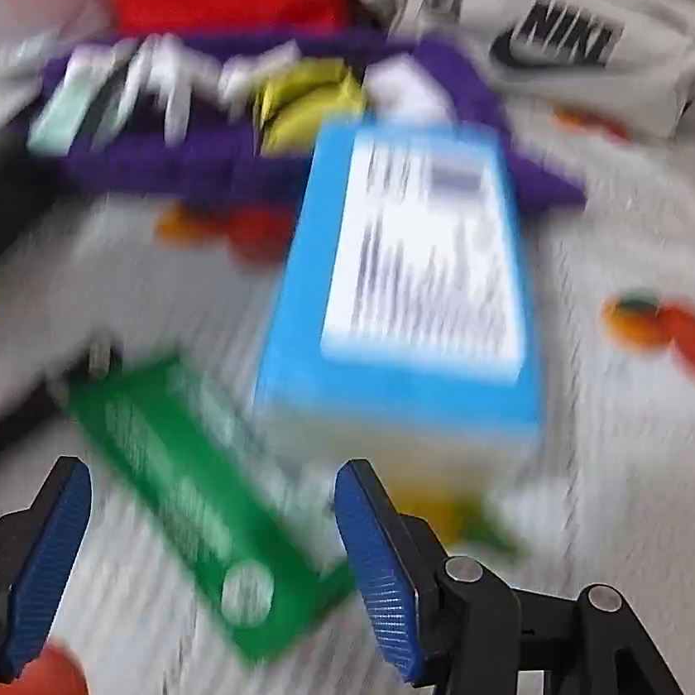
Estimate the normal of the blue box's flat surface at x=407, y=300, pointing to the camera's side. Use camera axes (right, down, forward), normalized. x=0.07, y=-0.57, z=-0.82
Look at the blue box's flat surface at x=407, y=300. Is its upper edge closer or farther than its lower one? farther
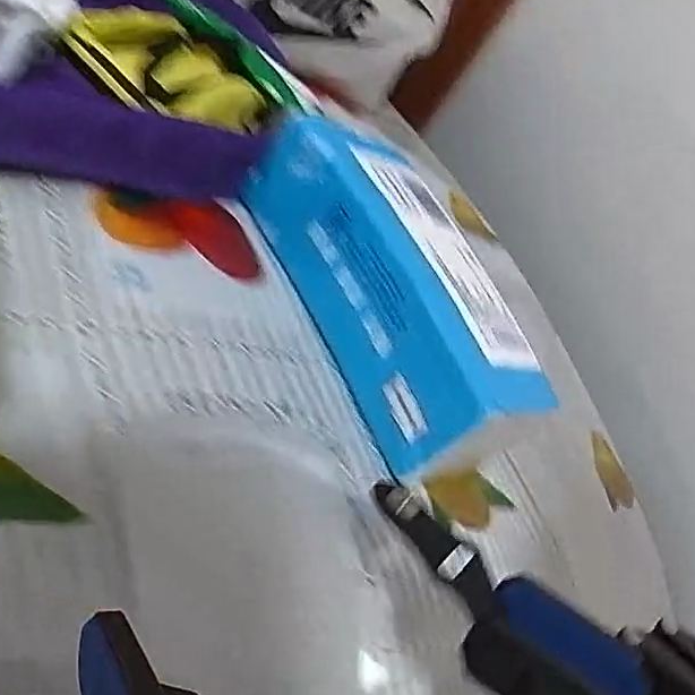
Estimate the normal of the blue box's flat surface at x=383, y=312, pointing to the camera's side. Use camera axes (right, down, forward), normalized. x=-0.65, y=0.02, z=-0.76
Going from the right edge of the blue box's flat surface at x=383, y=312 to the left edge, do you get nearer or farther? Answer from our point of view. farther
